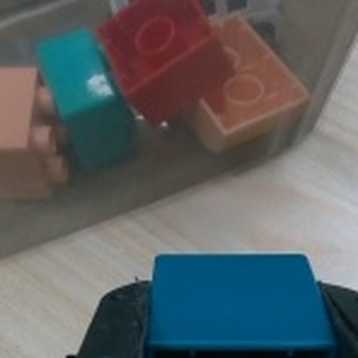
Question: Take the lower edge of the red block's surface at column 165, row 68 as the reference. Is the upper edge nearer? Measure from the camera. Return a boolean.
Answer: true

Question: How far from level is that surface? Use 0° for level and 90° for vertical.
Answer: 85 degrees

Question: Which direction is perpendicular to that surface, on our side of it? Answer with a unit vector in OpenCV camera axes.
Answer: (0.38, 0.81, -0.44)

